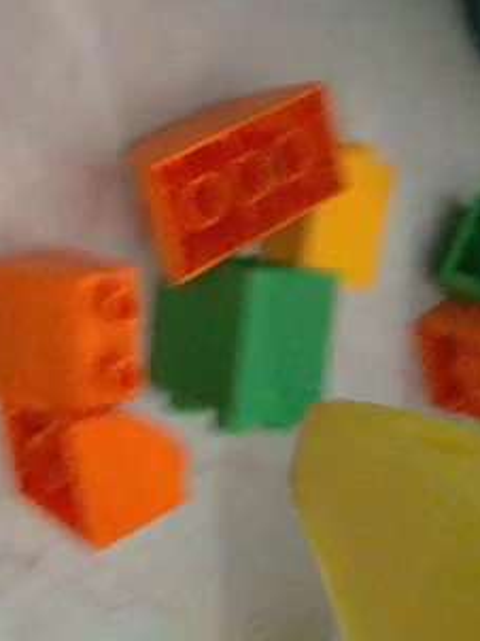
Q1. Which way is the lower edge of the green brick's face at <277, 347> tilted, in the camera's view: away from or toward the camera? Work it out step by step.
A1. Normal (right, down, forward): x=0.71, y=0.19, z=-0.68
Result: away

